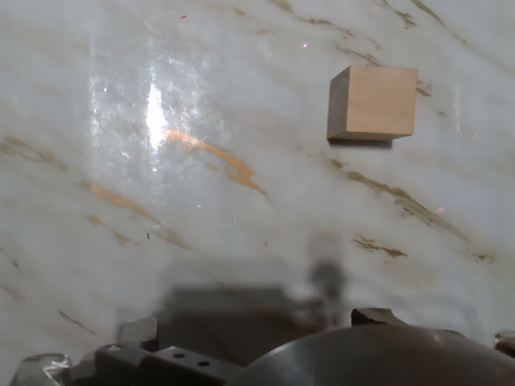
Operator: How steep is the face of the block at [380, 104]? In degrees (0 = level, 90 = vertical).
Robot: 3°
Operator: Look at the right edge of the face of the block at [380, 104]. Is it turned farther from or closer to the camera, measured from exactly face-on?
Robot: farther
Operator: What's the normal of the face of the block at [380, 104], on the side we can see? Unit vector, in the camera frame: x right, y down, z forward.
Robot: (0.23, 0.02, -0.97)
